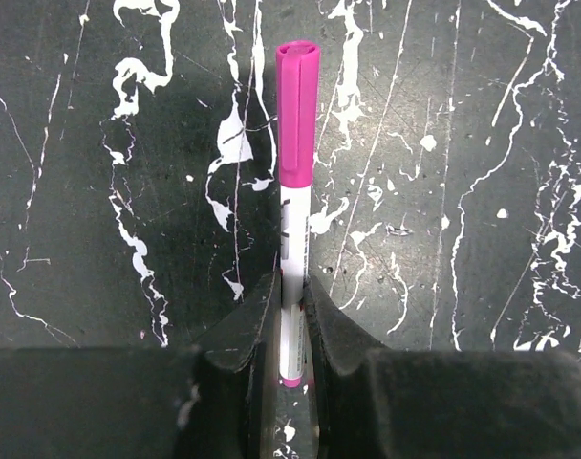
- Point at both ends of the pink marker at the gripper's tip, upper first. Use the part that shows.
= x=301, y=41 and x=289, y=386
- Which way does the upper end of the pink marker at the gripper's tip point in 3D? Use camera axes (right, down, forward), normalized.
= x=0.02, y=-0.83, z=-0.56
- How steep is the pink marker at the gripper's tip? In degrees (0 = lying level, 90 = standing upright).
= 19 degrees
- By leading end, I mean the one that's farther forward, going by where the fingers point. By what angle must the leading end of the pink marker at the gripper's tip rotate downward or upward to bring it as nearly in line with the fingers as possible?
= turn it down by 74 degrees
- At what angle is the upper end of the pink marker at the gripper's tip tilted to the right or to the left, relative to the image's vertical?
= right by 2 degrees
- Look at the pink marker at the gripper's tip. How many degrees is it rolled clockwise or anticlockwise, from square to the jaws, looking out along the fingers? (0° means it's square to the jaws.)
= clockwise by 2 degrees
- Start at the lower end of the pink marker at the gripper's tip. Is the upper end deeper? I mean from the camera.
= no
